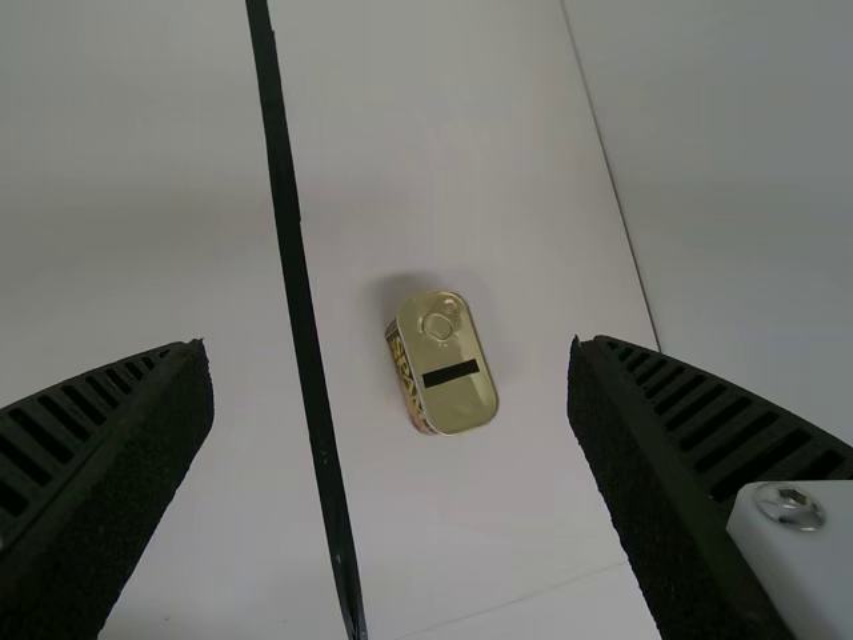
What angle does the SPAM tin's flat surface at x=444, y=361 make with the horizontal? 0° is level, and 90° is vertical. 1°.
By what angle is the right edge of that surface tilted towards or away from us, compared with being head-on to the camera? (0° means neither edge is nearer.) 17° away.
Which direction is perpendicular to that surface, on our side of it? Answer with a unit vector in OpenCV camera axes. (0.26, -0.23, -0.94)
